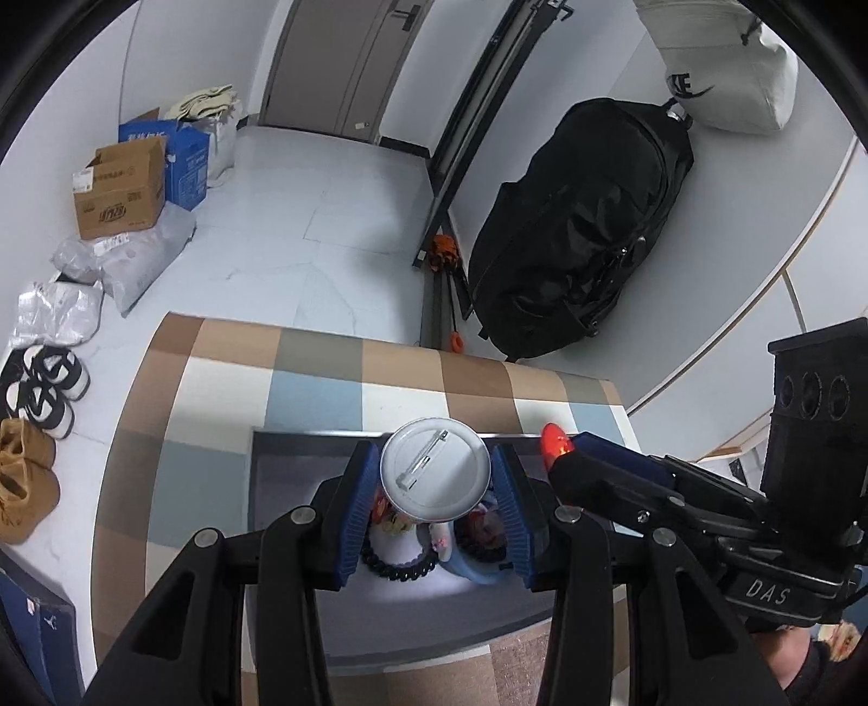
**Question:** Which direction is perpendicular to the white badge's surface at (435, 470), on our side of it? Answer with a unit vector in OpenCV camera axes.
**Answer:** (0.02, -0.58, -0.82)

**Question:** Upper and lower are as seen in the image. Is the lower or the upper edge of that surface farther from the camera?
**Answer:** Upper

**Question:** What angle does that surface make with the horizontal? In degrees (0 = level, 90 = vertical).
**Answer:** 21°

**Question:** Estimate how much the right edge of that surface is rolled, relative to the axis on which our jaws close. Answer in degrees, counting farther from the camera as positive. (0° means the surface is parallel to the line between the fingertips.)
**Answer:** 0

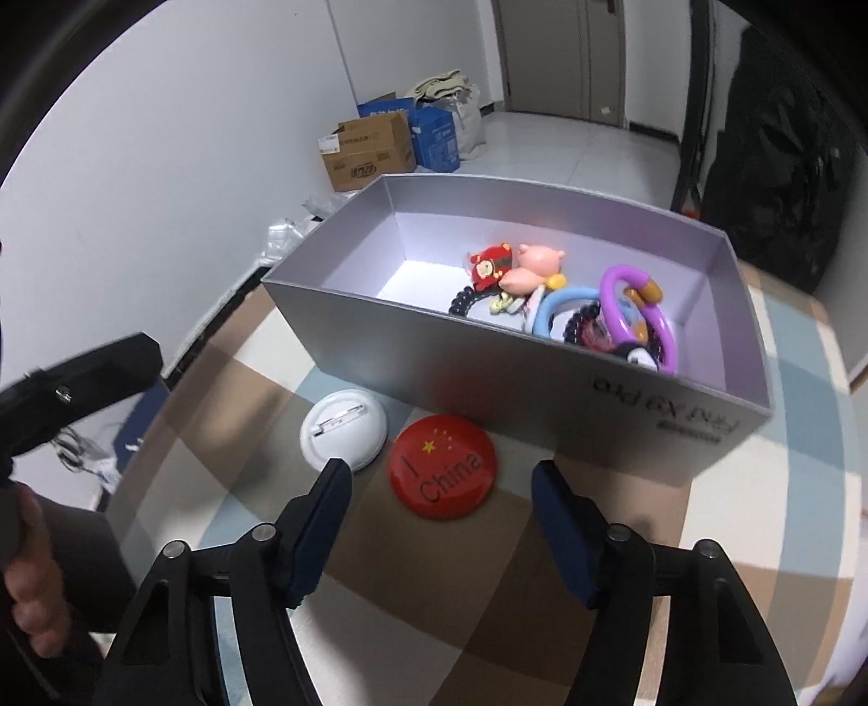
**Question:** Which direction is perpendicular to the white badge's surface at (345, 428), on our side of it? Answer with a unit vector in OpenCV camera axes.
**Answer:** (-0.14, -0.60, -0.79)

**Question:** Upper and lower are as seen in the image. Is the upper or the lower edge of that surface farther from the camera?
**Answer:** Upper

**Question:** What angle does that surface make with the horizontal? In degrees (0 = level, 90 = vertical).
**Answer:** 1°

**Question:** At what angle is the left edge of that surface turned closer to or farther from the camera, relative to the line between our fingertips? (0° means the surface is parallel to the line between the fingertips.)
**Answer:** Farther by 7°

